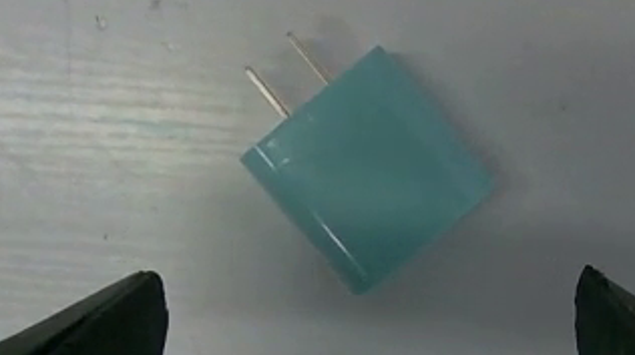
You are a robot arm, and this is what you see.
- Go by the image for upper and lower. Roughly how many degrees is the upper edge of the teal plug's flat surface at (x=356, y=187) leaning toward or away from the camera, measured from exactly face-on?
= 7° toward
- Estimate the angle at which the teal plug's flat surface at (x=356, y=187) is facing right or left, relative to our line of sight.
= 4° left
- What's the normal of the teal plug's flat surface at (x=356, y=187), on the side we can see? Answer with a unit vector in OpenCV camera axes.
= (-0.11, 0.10, -0.99)
